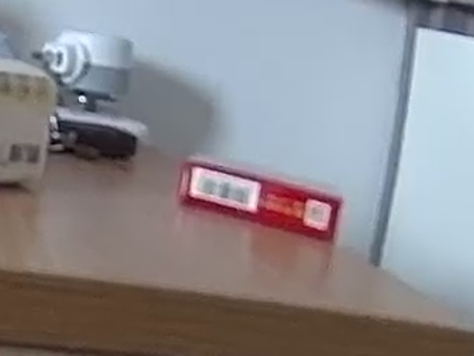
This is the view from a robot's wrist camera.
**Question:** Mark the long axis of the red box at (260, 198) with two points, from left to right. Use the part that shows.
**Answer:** (180, 176) and (340, 221)

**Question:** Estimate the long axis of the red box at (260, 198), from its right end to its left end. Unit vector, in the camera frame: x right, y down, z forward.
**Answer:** x=-0.97, y=-0.22, z=0.04

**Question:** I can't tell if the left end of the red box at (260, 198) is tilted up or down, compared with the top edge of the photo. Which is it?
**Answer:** up

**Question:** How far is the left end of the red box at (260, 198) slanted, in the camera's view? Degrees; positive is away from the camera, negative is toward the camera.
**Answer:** 1

